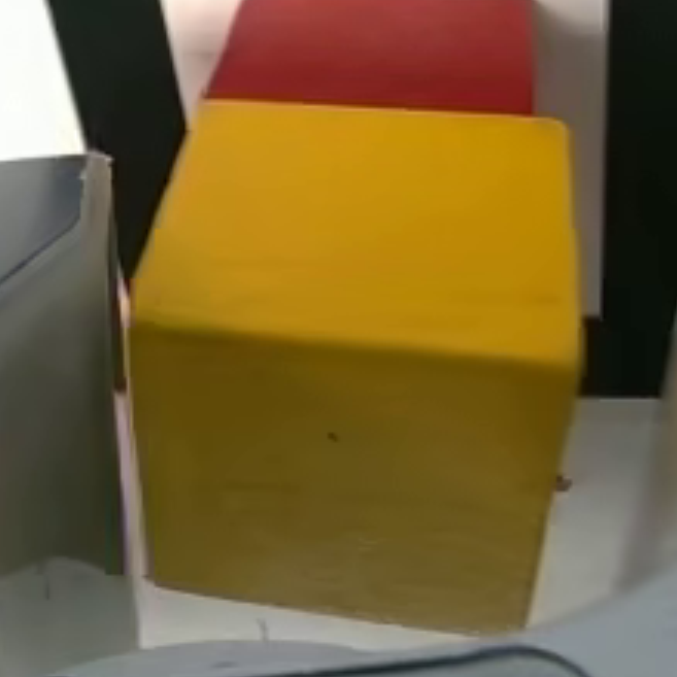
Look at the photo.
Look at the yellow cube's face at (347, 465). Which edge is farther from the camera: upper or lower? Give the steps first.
Normal (right, down, forward): x=-0.10, y=0.60, z=-0.80
Result: The lower edge

